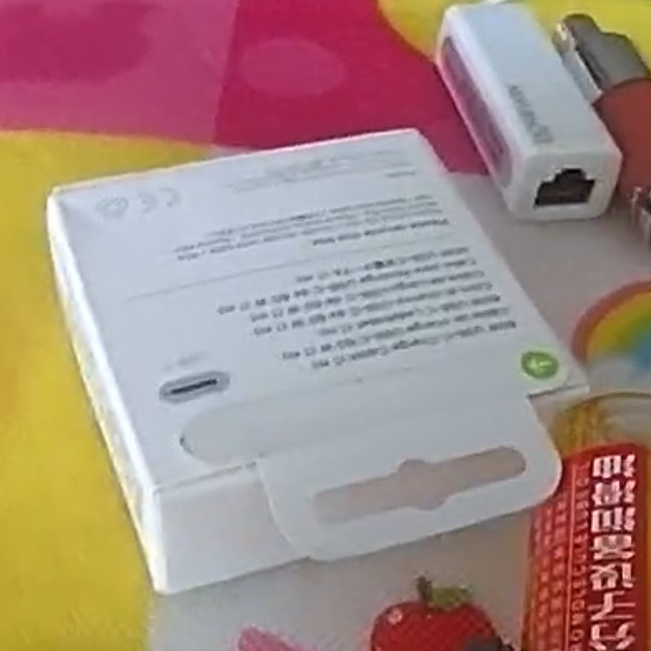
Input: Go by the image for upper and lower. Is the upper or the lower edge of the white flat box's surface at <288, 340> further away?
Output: upper
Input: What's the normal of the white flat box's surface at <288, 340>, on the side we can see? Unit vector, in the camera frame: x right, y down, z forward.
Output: x=0.05, y=-0.72, z=-0.70
